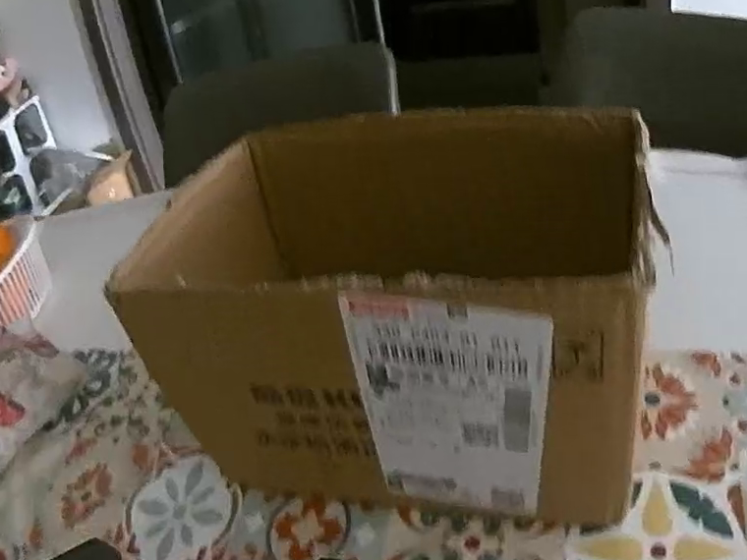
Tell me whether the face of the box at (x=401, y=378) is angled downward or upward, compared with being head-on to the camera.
Down.
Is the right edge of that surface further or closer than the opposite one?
Closer.
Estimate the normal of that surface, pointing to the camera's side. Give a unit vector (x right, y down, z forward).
[-0.33, 0.62, -0.71]
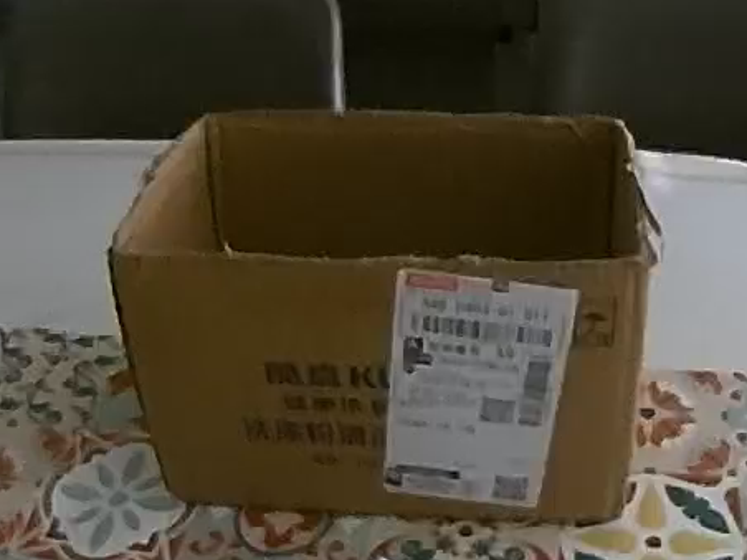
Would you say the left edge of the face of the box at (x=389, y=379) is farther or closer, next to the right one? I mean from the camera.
Farther.
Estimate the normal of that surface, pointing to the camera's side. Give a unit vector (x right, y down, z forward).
[-0.13, 0.53, -0.83]
